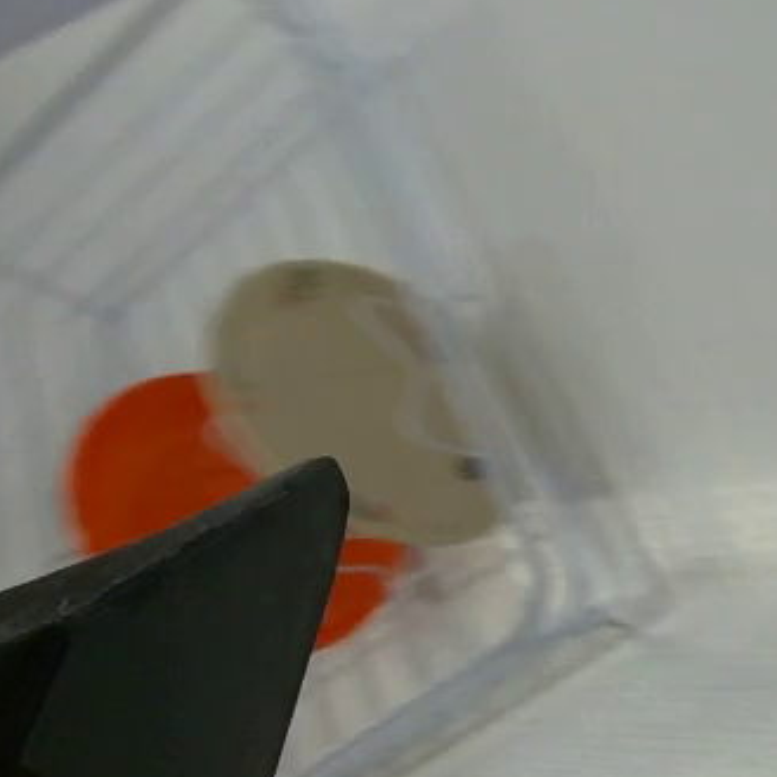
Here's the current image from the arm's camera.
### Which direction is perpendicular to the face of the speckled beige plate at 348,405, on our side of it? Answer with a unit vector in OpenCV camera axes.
[0.38, -0.51, -0.77]

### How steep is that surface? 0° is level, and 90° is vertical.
63°

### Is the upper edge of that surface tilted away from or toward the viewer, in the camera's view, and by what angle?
32° away from the viewer

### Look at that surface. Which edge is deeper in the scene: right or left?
the right edge

